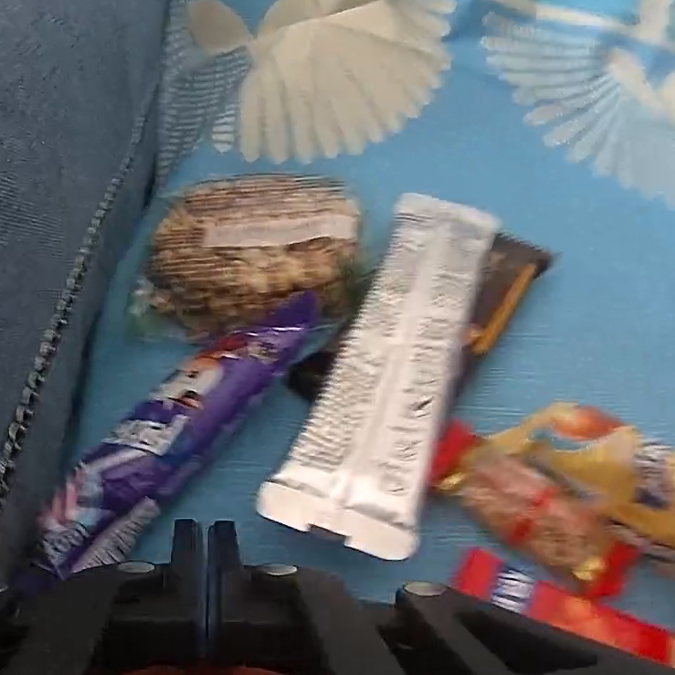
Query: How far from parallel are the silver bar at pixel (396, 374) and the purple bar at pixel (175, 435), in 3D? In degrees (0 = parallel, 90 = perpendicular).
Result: 11°
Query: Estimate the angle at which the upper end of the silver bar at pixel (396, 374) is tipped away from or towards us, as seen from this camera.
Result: Away by 49°
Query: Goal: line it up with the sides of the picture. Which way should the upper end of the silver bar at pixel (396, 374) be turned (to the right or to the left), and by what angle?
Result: Turn it left by 21°
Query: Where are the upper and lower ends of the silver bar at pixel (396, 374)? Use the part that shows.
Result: (456, 201) and (327, 545)
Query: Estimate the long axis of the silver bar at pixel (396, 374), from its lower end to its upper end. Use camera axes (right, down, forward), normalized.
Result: [0.31, -0.63, 0.71]
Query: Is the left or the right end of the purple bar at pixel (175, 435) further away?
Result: Right
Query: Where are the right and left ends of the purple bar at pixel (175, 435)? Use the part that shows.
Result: (317, 294) and (32, 575)
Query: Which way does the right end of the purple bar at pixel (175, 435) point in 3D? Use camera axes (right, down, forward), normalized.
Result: [0.47, -0.53, 0.71]
